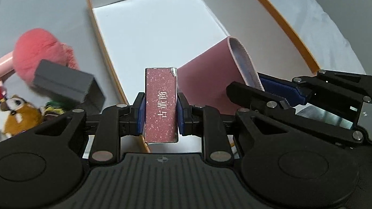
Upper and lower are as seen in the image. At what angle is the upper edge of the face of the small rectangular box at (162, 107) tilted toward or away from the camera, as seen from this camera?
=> 9 degrees away.
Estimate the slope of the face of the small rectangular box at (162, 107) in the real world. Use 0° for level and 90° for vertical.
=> 10 degrees.
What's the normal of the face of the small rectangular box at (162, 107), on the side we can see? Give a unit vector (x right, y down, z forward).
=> (0.14, -0.18, -0.97)
